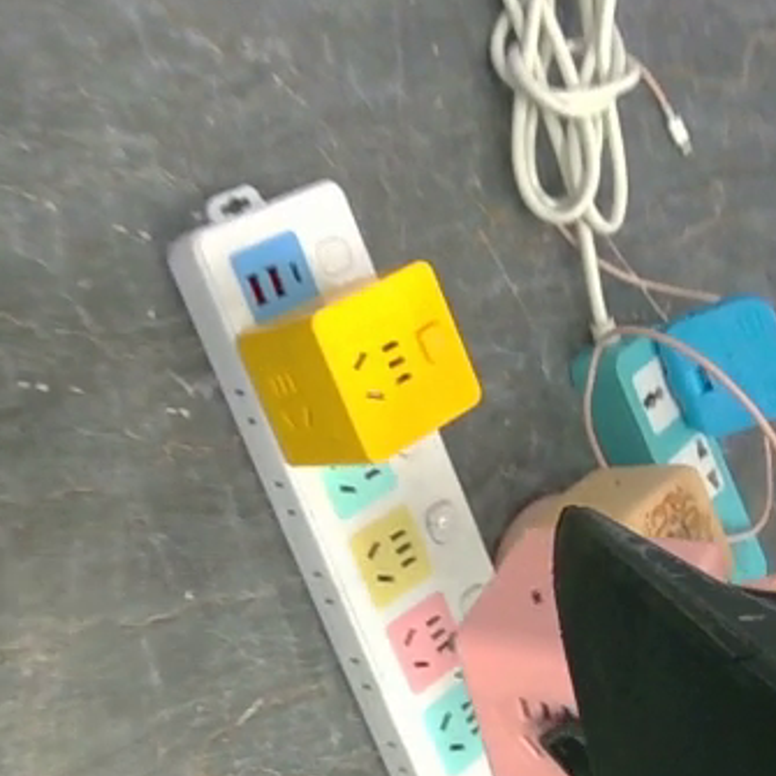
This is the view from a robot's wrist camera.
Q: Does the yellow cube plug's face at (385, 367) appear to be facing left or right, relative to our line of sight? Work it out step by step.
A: Normal (right, down, forward): x=0.57, y=-0.10, z=-0.81
Result: right
